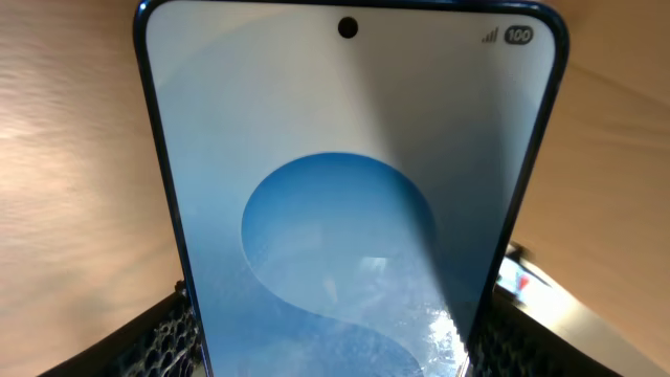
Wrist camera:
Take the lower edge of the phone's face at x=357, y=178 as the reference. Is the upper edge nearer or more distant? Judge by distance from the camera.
nearer
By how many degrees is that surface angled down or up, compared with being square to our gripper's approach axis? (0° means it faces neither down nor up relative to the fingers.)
up by 2 deg
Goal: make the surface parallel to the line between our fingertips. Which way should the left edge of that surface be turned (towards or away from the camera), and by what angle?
turn it towards the camera by 2 deg
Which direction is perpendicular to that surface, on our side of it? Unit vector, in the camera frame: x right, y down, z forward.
[-0.04, 0.41, -0.91]
